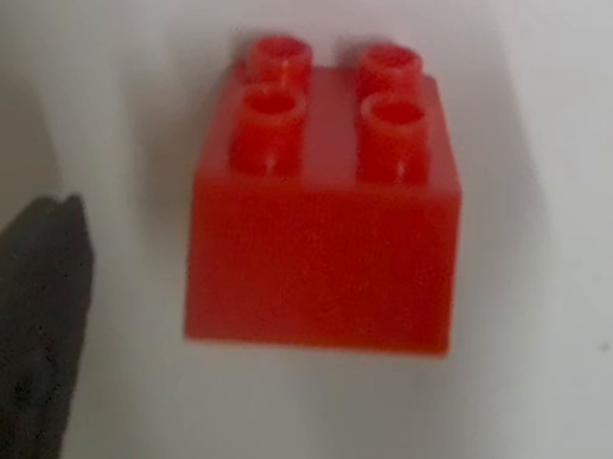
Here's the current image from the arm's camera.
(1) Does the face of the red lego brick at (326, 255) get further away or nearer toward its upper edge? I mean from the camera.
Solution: nearer
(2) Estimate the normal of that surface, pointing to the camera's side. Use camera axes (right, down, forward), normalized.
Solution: x=-0.03, y=0.53, z=-0.85
